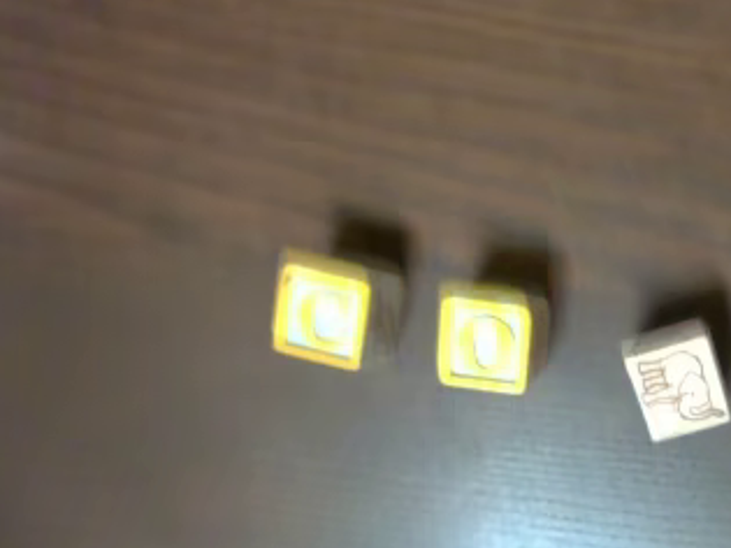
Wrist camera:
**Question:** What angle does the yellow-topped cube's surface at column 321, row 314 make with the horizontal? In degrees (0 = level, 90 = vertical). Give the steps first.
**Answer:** Normal (right, down, forward): (-0.40, 0.06, -0.91)
Up: (-0.41, 0.06, -0.91)
Result: 0 degrees.

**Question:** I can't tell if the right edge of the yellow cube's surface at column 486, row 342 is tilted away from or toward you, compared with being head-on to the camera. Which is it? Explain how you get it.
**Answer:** Normal (right, down, forward): (-0.40, 0.06, -0.91)
Result: Toward.

